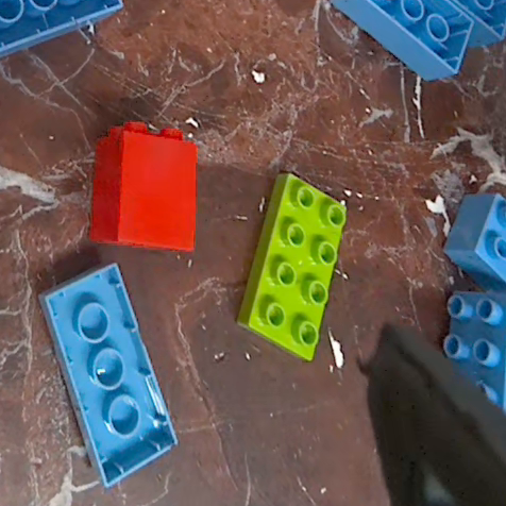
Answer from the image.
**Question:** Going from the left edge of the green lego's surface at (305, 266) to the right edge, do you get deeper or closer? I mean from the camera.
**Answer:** Deeper

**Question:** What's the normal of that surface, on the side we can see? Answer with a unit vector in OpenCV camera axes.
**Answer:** x=0.51, y=-0.02, z=-0.86

